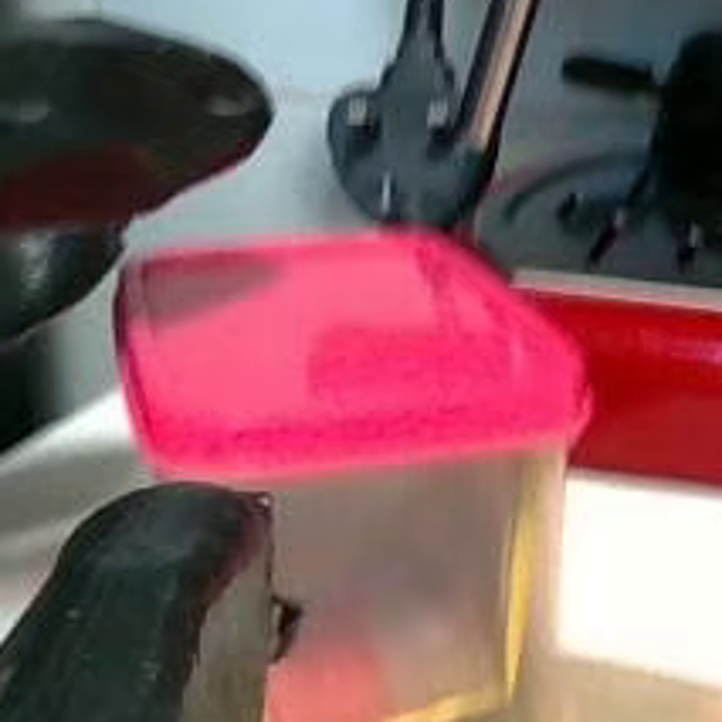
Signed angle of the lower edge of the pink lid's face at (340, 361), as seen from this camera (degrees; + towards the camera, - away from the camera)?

69

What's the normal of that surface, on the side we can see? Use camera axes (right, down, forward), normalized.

x=-0.03, y=-0.93, z=-0.36

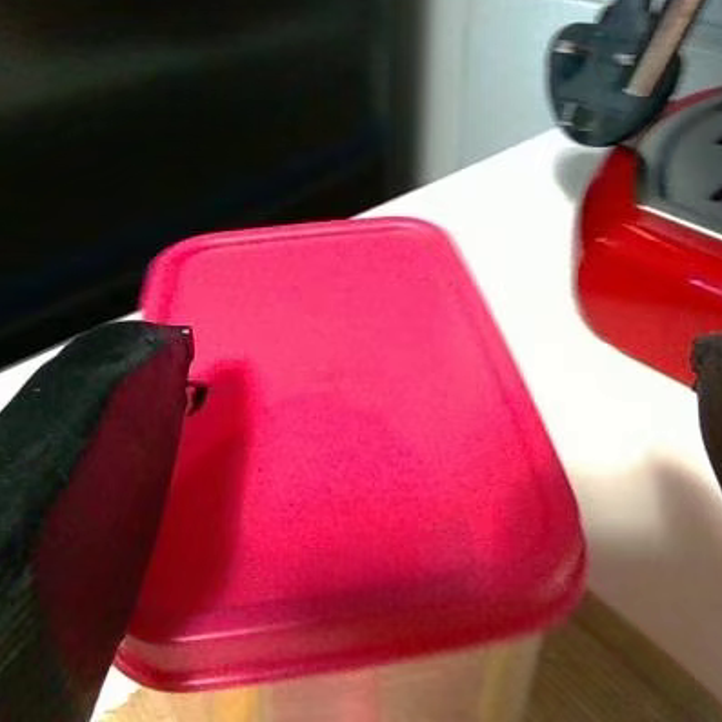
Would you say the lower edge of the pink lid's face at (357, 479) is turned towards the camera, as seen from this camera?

yes

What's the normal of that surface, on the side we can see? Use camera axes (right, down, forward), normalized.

x=-0.04, y=-0.75, z=-0.66

